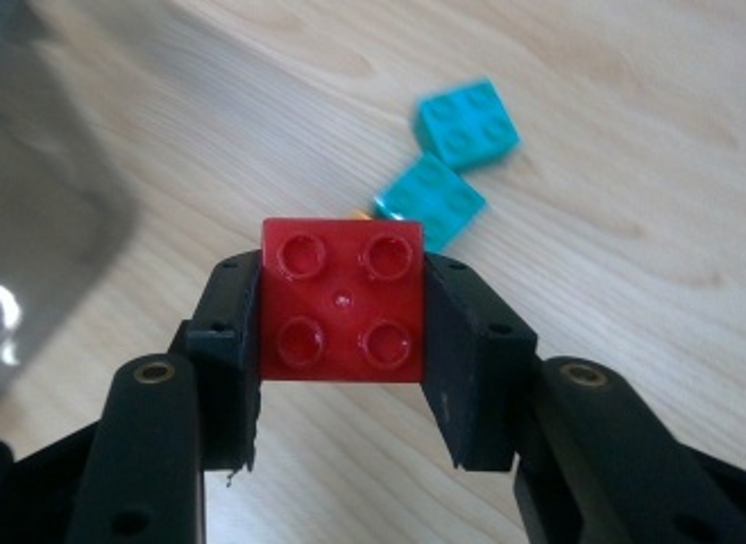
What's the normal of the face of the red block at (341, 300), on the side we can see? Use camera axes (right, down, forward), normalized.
x=0.13, y=-0.01, z=-0.99
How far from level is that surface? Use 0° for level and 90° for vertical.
14°
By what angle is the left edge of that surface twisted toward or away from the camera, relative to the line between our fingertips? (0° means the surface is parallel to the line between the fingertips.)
away by 3°
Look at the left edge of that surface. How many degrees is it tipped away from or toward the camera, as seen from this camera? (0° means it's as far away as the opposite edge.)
toward by 4°
